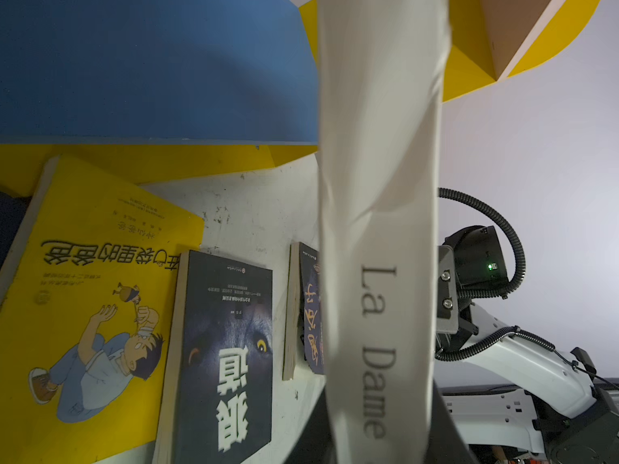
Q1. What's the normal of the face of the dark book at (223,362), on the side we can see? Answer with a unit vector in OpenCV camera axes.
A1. [0.88, -0.21, -0.43]

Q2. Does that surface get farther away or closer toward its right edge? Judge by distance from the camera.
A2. Farther away

